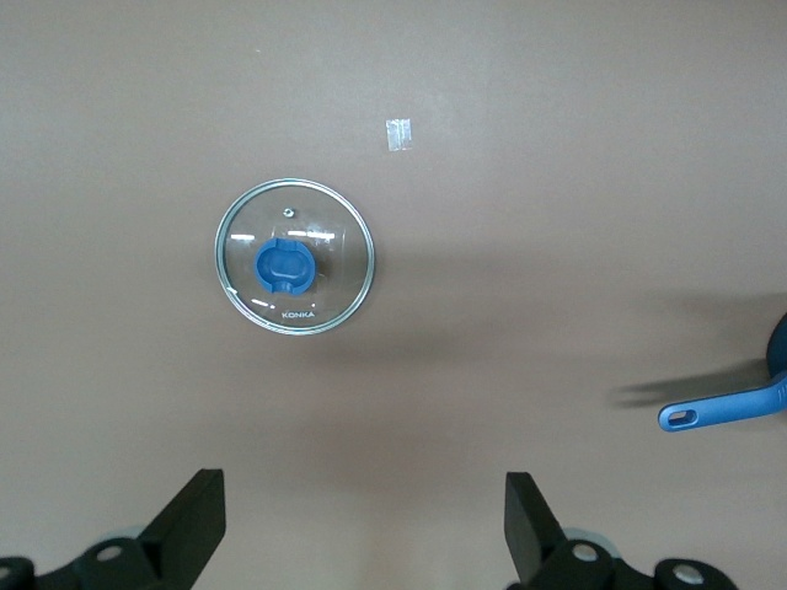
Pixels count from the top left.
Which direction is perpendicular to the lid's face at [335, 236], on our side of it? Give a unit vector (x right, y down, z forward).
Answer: x=0.00, y=0.25, z=-0.97
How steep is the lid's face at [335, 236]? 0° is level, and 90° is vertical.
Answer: 0 deg.
